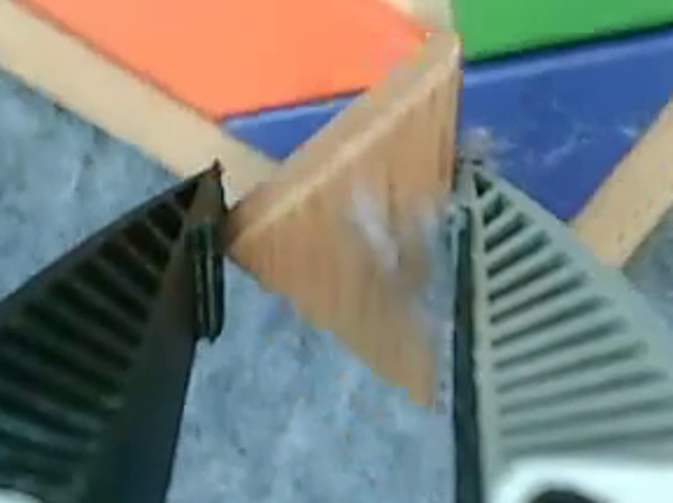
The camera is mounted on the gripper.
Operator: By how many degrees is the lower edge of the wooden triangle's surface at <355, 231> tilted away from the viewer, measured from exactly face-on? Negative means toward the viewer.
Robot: 37
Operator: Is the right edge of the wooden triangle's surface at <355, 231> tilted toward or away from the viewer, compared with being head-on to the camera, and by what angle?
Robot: Away from the viewer by 4 deg.
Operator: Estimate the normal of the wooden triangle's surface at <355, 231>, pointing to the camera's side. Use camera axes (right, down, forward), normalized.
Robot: x=0.04, y=0.61, z=-0.79
